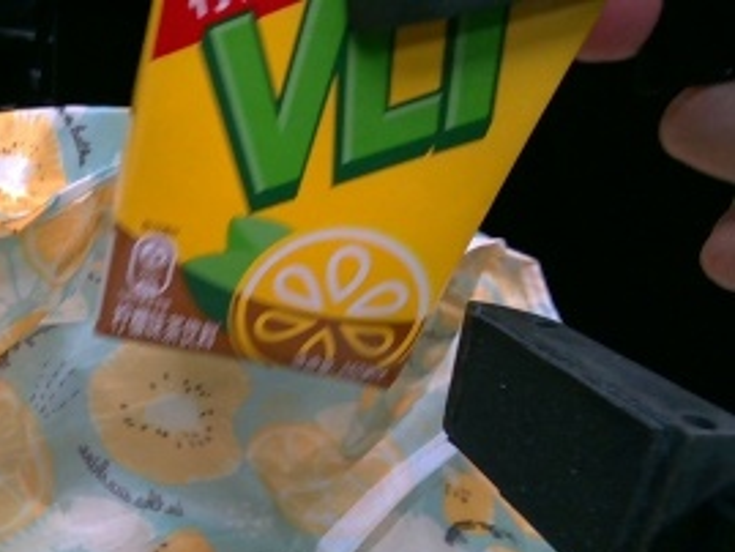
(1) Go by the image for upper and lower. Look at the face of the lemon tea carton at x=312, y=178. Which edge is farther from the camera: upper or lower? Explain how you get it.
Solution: Normal (right, down, forward): (0.26, 0.42, -0.87)
Result: lower
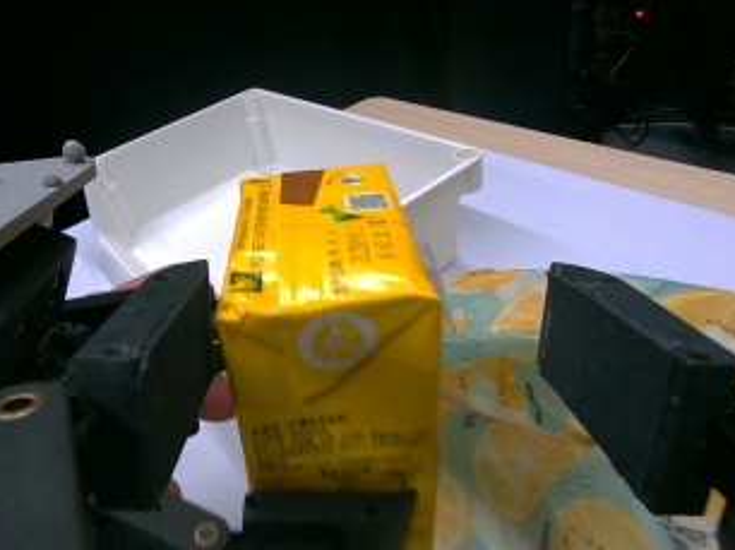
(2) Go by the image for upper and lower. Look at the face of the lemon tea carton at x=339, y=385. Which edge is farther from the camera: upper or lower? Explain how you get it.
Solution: Normal (right, down, forward): (0.10, 0.42, -0.90)
Result: lower
